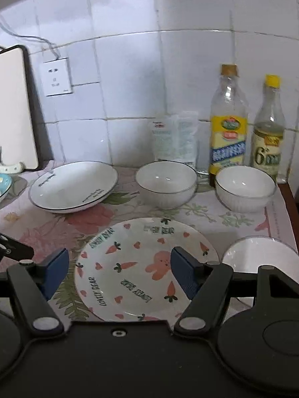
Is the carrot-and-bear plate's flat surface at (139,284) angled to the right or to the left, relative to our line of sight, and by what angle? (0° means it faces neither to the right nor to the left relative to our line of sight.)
Left by 4°.

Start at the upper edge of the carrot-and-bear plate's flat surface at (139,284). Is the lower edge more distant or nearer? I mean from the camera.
Nearer.

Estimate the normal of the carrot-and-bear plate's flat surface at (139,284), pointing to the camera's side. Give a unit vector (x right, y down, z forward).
x=-0.04, y=-0.82, z=-0.57

